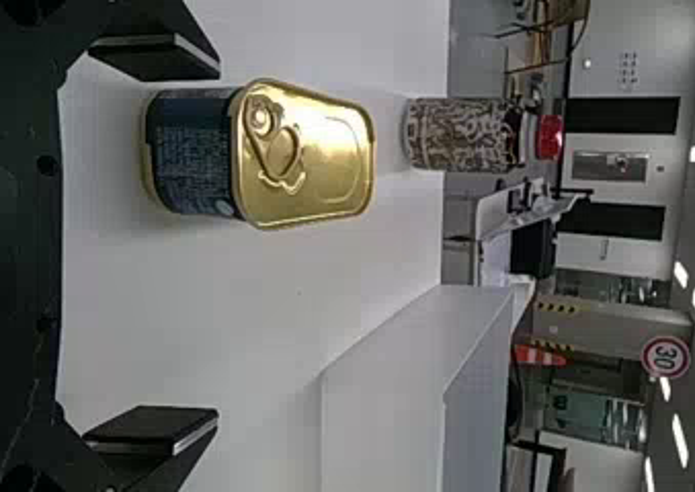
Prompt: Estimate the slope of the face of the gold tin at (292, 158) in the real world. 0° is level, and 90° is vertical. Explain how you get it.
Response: Normal (right, down, forward): x=0.85, y=0.11, z=-0.52
Up: x=0.86, y=0.08, z=-0.51
Result: 2 degrees

